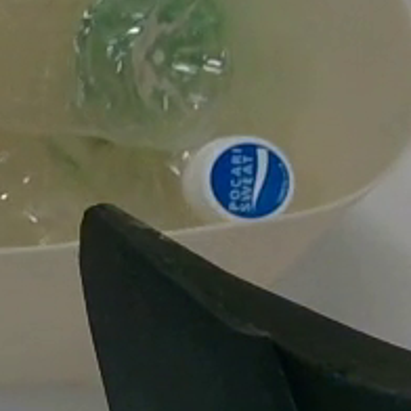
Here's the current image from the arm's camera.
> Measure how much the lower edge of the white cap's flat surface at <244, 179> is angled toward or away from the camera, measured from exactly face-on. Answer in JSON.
{"direction": "toward", "degrees": 7}
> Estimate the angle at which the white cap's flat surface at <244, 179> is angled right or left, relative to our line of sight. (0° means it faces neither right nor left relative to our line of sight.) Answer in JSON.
{"direction": "right", "degrees": 4}
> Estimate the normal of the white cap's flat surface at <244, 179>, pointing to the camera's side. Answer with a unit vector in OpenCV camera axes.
[0.03, -0.09, -1.00]
